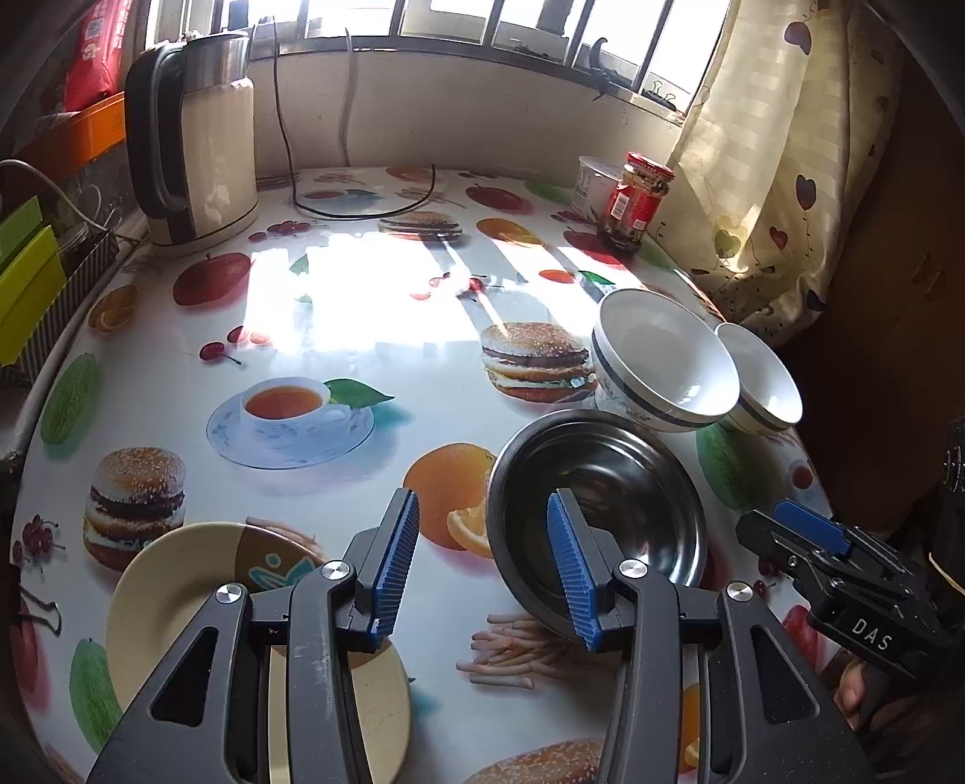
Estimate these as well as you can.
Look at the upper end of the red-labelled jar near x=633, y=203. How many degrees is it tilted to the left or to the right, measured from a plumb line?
Left by 1 deg
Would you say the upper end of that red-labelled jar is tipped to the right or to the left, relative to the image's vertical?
Right
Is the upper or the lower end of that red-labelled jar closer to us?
Upper
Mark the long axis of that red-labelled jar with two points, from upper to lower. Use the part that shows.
x=653, y=160 and x=613, y=246
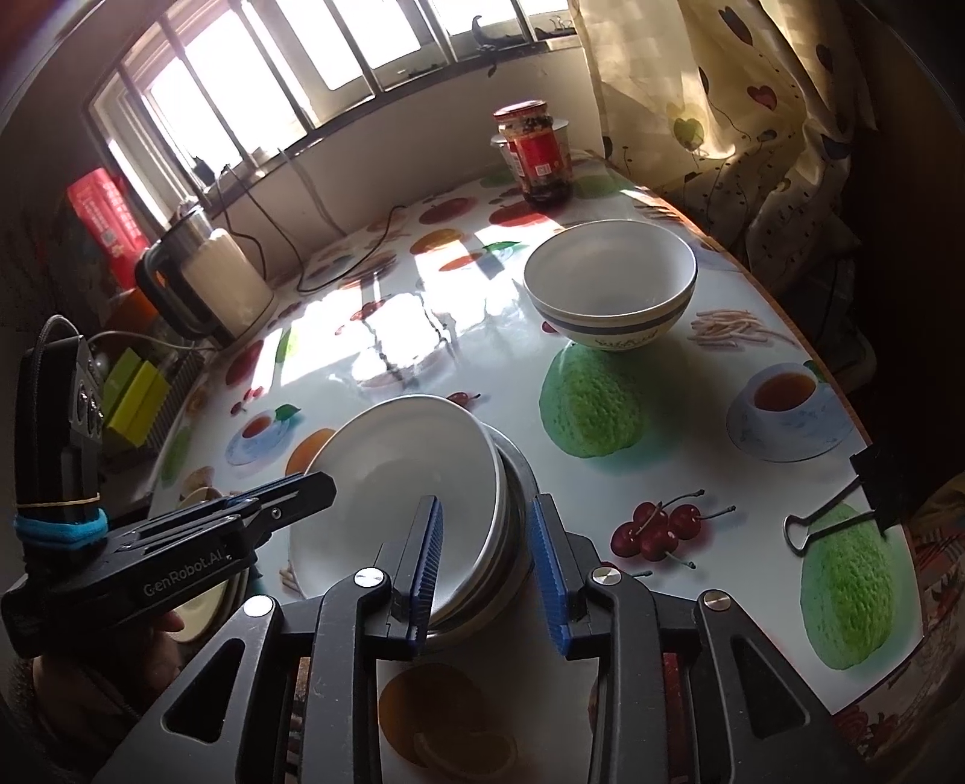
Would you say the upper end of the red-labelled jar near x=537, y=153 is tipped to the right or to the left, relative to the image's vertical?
Left
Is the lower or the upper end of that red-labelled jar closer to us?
Upper
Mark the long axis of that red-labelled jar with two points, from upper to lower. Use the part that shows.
x=517, y=103 and x=554, y=204
